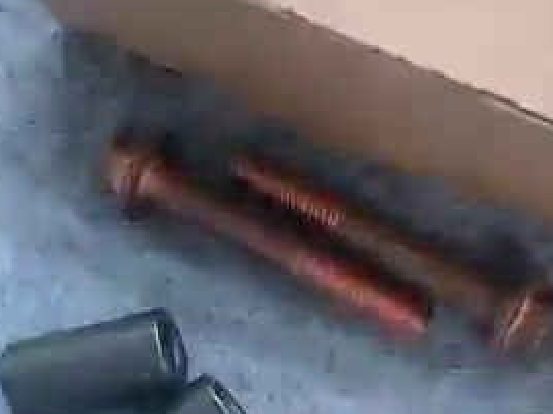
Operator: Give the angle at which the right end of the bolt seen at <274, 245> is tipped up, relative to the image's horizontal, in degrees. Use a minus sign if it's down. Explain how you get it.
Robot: Ends: right <430, 324>; left <107, 159>
Result: -27
